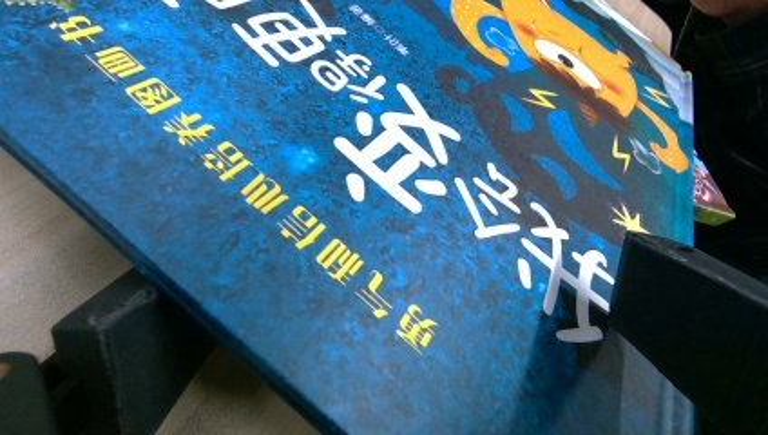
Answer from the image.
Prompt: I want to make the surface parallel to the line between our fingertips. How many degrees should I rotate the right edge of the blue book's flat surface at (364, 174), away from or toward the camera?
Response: turn it 24 degrees toward the camera

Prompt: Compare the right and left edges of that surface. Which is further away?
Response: the right edge

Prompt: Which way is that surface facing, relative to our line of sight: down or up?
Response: up

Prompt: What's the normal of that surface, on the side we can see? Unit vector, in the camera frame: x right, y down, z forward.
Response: (0.41, -0.49, -0.77)

